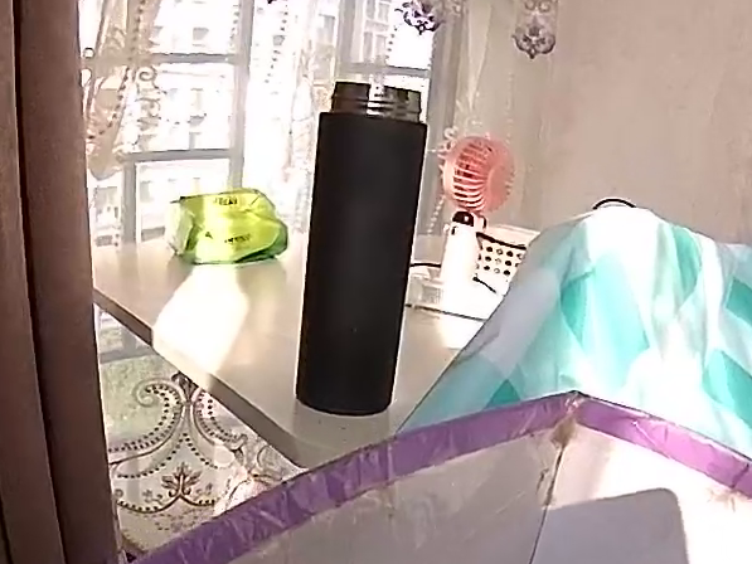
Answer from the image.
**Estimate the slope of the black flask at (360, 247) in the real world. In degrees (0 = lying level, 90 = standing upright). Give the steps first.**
Ends: upper (382, 84); lower (337, 414)
Axis, lower to upper (right, down, forward): [0.15, -0.97, -0.18]
Up: [0.08, -0.96, -0.26]
Result: 84 degrees

